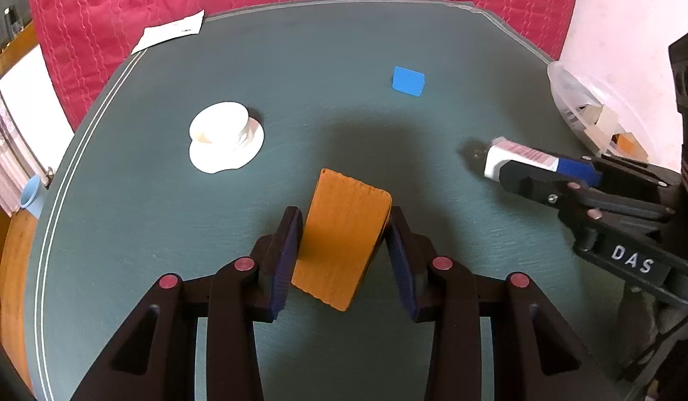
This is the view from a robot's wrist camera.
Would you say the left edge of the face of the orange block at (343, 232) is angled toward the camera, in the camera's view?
no
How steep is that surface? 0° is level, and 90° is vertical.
46°
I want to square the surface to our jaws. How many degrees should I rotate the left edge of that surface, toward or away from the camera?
turn it 19° toward the camera
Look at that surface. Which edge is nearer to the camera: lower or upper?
upper
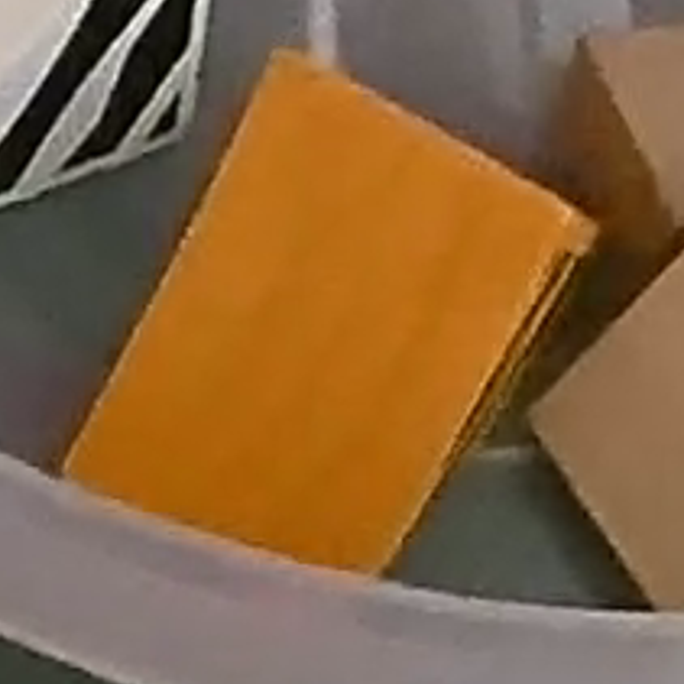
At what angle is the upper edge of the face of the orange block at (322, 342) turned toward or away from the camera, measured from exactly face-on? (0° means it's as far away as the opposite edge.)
2° toward
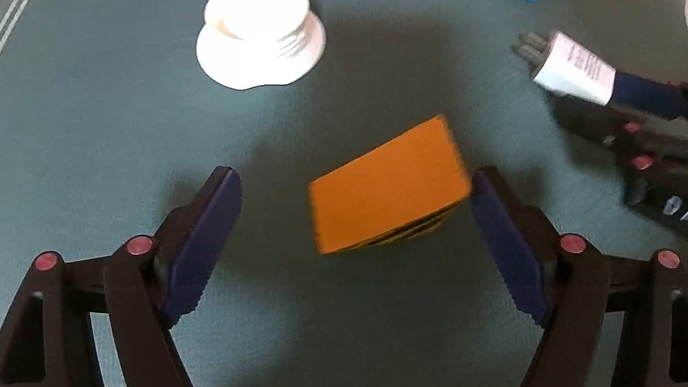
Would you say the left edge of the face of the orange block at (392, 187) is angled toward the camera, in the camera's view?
no
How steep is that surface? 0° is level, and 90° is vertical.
39°
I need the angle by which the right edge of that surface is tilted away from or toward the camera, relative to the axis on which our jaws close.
34° toward
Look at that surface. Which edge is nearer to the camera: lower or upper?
lower
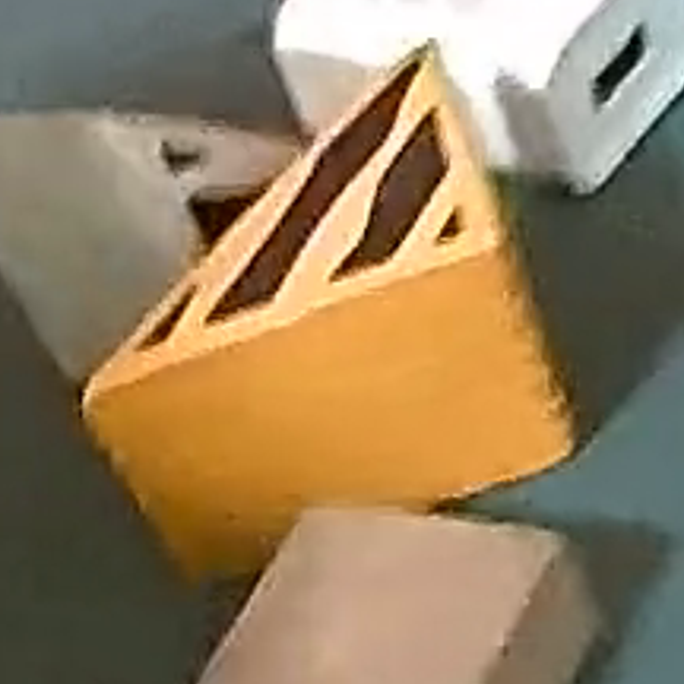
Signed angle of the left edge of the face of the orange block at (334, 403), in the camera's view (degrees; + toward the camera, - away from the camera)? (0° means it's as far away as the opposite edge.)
9
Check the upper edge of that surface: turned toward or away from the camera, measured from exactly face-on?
toward
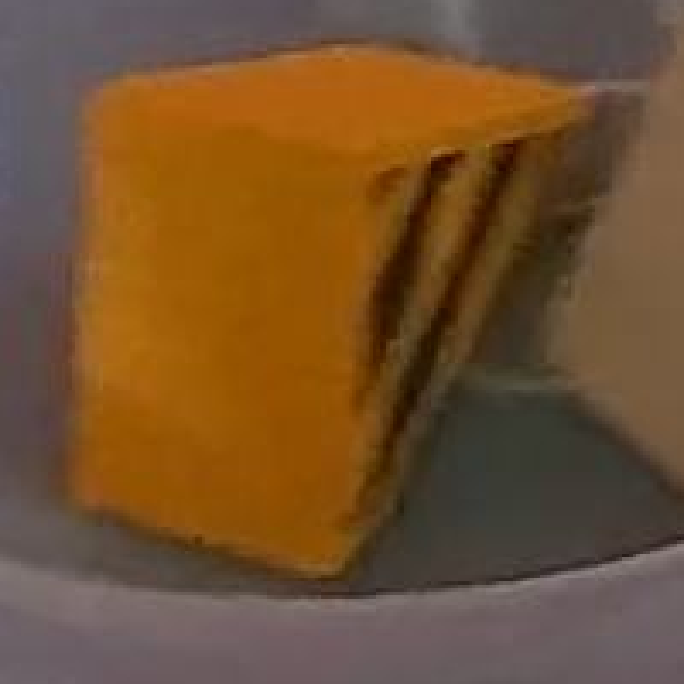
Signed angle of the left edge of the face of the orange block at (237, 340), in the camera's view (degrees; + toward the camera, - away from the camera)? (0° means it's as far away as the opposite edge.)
-38
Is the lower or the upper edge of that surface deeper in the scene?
lower
